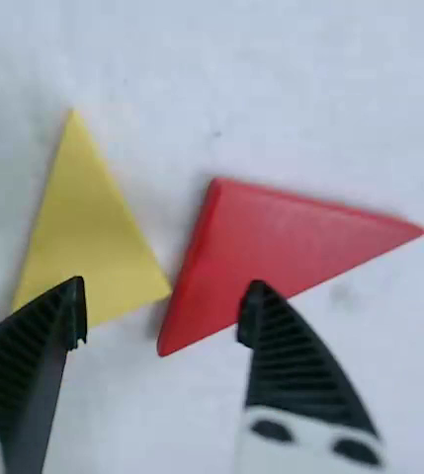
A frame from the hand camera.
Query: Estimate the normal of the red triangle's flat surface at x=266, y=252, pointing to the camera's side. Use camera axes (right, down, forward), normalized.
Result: x=0.19, y=0.38, z=-0.90
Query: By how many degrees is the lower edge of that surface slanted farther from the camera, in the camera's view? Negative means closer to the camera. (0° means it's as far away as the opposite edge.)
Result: 26
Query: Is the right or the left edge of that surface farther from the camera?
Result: Right.
